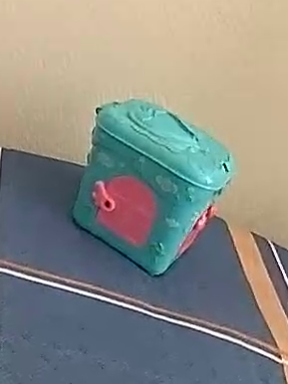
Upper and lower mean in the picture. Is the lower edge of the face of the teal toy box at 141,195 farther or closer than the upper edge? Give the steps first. Normal (right, down, forward): [-0.36, 0.33, -0.88]
Result: farther
